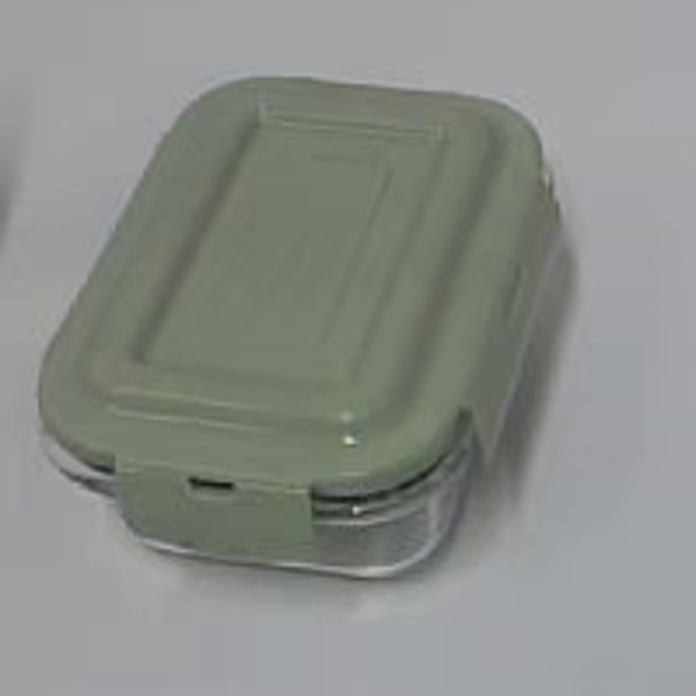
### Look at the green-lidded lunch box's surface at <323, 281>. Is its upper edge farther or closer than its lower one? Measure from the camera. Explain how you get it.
Normal (right, down, forward): (-0.13, -0.70, -0.70)
Result: Farther.

